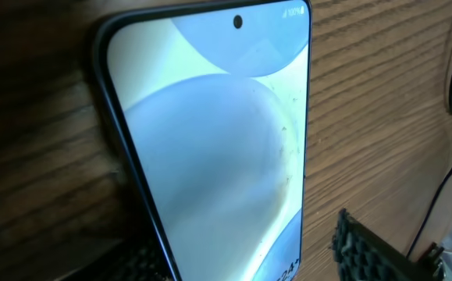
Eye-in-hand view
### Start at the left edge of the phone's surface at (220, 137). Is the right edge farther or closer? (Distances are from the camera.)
farther

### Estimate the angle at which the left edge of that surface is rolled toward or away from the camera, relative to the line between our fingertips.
toward by 35 deg

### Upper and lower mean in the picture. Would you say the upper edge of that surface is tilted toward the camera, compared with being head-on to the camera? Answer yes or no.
yes

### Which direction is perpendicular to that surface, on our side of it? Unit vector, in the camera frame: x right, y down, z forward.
x=0.52, y=0.36, z=-0.78

